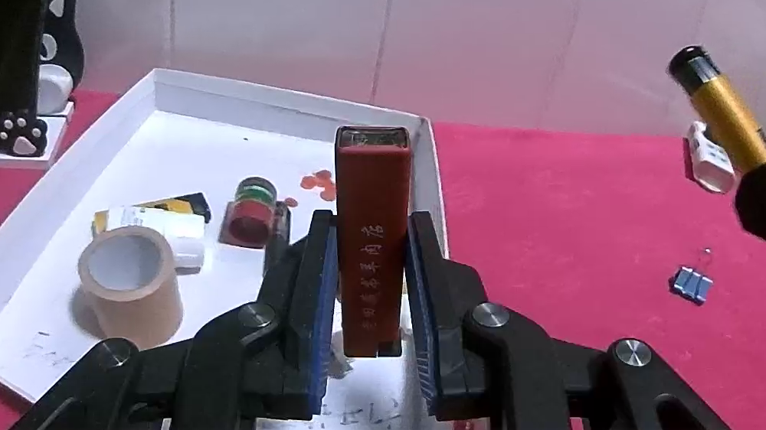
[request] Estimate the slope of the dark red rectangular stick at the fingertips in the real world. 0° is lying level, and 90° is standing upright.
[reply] 79°.
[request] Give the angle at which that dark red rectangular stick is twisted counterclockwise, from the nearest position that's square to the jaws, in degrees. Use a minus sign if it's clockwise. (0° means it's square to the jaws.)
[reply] 0
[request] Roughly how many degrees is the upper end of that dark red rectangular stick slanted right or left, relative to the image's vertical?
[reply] Right by 1°.
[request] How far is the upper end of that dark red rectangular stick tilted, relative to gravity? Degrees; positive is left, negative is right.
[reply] 10
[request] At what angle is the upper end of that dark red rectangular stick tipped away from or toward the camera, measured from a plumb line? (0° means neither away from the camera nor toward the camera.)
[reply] Away by 5°.
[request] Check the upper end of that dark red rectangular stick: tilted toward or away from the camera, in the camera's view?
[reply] Toward.
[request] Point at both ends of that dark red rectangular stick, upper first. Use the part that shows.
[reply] (374,126) and (370,358)
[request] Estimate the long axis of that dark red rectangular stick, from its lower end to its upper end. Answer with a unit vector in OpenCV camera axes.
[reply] [0.02, -0.82, -0.57]
